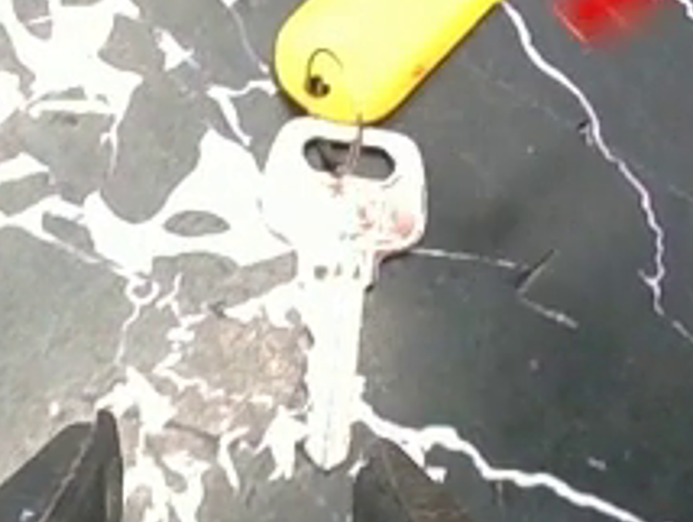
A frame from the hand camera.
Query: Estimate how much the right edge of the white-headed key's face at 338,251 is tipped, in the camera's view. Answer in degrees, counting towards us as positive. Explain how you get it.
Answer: Normal (right, down, forward): [0.17, -0.31, -0.94]
Result: -10
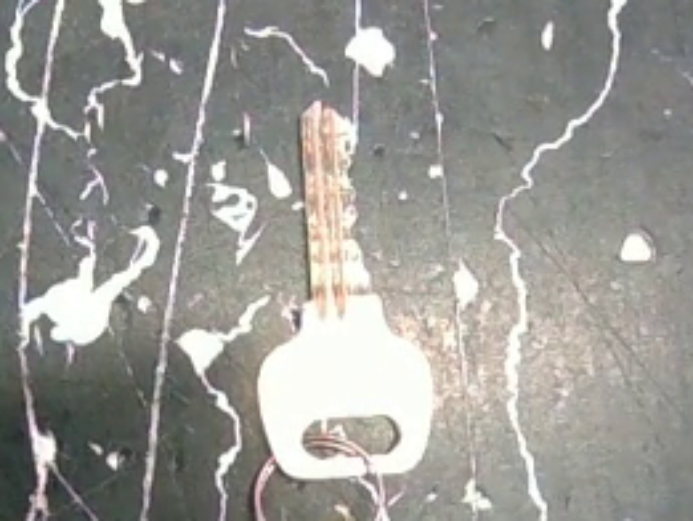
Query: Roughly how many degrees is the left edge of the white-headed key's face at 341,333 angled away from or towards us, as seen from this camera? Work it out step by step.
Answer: Normal (right, down, forward): [0.16, -0.16, -0.97]
Result: 9 deg towards us
